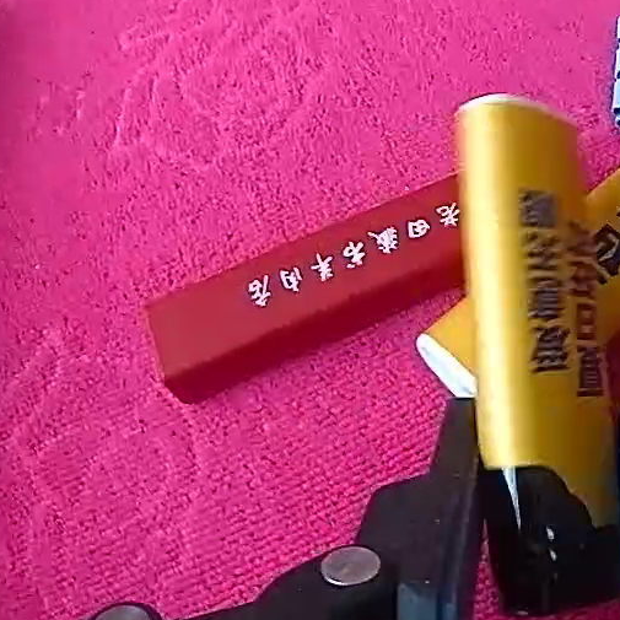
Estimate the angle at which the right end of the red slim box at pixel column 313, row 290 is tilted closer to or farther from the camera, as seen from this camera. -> 0 deg
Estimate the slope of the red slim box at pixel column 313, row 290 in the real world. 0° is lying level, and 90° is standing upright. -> 0 deg
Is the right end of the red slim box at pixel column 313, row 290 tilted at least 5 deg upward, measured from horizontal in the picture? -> Yep
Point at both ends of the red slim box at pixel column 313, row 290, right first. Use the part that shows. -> column 474, row 220 and column 154, row 361
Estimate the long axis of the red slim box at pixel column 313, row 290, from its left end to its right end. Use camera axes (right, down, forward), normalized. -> (0.92, -0.40, -0.02)
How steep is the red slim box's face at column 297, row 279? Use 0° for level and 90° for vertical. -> 3 deg
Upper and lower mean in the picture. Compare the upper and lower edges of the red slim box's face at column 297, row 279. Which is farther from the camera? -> Upper
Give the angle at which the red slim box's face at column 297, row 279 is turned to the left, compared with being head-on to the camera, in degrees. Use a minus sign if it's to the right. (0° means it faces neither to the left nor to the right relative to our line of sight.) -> 14
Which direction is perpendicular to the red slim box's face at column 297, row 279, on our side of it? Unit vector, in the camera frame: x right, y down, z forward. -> (-0.20, -0.42, -0.89)
